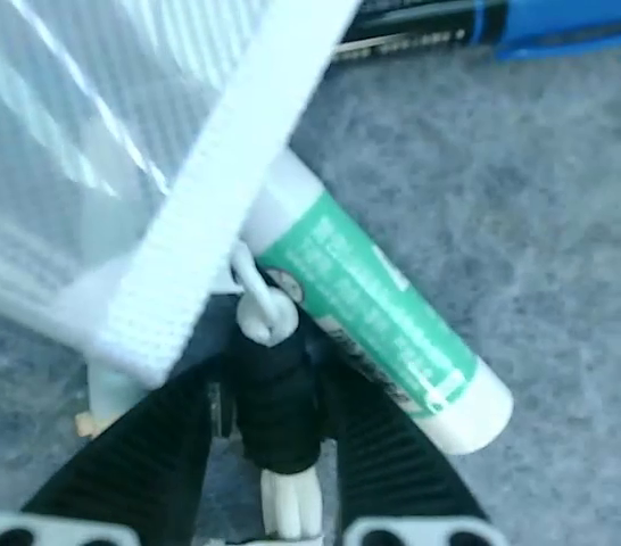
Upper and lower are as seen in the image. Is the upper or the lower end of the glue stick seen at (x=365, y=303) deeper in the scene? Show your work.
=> Ends: upper (x=253, y=181); lower (x=491, y=441)
Axis, lower to upper (right, down, forward): x=-0.66, y=-0.71, z=-0.24
Result: lower
